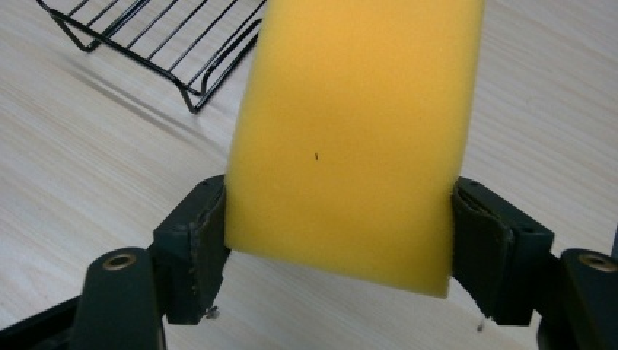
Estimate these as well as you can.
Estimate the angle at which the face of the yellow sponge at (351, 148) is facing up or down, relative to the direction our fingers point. Up by 21 degrees
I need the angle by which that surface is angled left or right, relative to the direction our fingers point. Left by 2 degrees
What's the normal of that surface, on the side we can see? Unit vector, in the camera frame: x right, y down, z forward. (-0.03, -0.06, -1.00)
